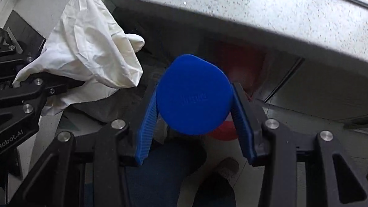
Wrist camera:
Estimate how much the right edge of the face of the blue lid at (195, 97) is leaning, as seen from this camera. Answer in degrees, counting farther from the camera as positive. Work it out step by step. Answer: Normal (right, down, forward): (0.00, 0.00, -1.00)
Result: 4
